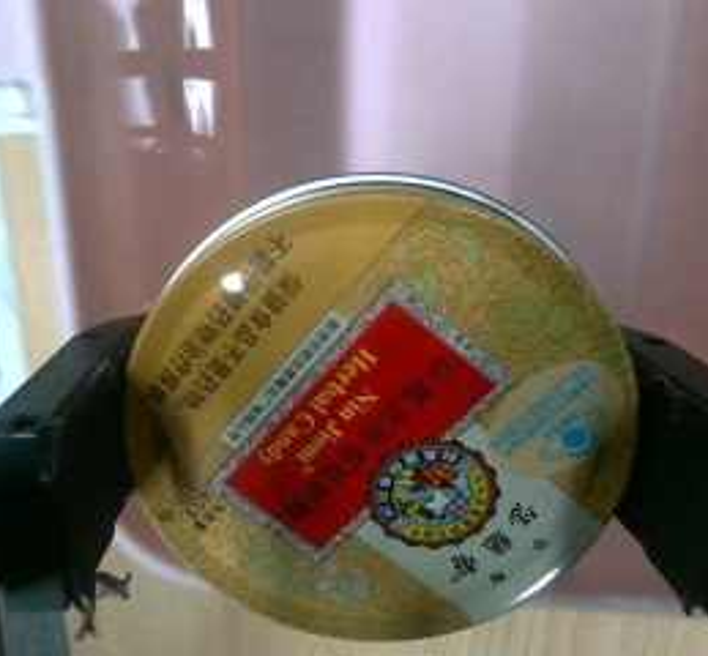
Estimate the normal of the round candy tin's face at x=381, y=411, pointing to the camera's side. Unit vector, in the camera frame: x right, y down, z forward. (0.01, 0.28, -0.96)
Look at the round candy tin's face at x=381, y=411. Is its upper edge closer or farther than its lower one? closer
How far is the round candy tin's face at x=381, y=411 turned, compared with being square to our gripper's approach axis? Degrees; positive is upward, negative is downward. 1
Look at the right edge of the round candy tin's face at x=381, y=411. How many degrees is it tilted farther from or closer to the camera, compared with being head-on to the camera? 3 degrees farther from the camera
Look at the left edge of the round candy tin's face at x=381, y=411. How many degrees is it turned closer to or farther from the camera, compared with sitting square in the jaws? 5 degrees farther from the camera
